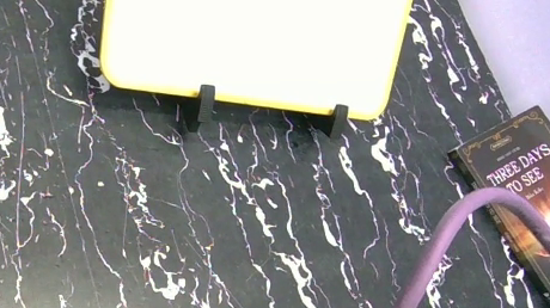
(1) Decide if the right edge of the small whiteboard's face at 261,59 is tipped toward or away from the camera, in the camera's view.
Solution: away
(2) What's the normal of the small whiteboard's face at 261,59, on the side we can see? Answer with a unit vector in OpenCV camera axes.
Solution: x=0.61, y=0.01, z=-0.79
